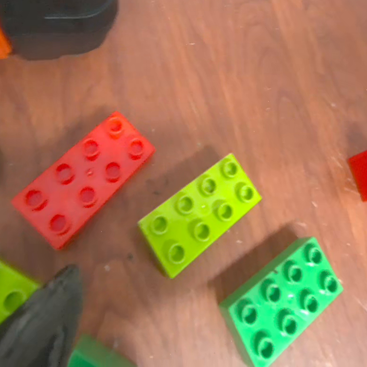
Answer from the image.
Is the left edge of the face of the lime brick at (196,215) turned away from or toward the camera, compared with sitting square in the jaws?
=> toward
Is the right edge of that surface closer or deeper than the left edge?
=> deeper
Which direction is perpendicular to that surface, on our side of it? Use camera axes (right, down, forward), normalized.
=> (0.16, -0.18, -0.97)
